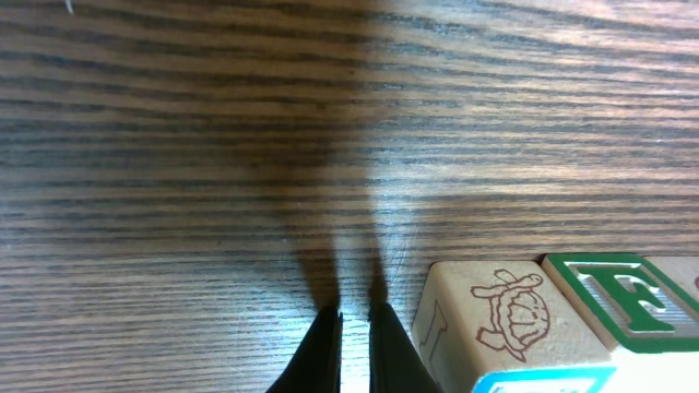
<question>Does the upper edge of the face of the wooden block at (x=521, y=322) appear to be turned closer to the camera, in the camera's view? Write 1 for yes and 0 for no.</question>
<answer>0</answer>
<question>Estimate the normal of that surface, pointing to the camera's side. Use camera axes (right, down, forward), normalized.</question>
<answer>x=0.06, y=-0.84, z=-0.53</answer>
